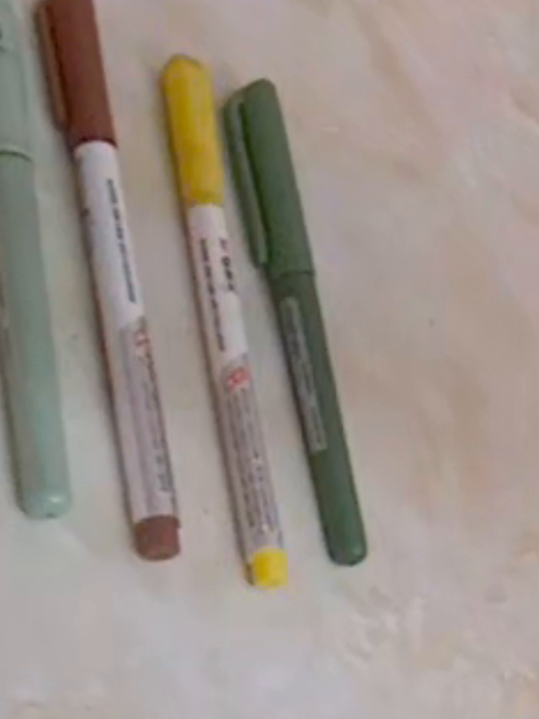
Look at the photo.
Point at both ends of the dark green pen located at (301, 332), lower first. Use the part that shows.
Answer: (353, 564) and (245, 82)
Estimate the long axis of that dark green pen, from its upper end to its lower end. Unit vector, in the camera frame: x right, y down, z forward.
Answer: [0.20, 0.92, -0.34]
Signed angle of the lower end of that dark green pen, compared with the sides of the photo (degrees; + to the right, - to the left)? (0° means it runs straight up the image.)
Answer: 13
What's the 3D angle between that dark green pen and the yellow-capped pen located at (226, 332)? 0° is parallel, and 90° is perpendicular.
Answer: 5 degrees
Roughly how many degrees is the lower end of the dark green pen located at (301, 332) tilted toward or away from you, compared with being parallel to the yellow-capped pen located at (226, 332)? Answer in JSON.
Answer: {"direction": "away", "degrees": 4}
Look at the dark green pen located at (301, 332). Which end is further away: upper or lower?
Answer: the upper end
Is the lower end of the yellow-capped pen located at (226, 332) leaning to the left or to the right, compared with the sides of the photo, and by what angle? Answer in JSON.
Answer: {"direction": "right", "degrees": 9}
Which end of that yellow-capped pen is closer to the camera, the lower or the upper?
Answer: the lower end
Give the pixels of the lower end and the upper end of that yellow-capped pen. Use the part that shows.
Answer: (268, 587) and (180, 57)
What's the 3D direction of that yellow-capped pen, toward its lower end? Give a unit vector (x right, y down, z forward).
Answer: [0.14, 0.90, -0.41]
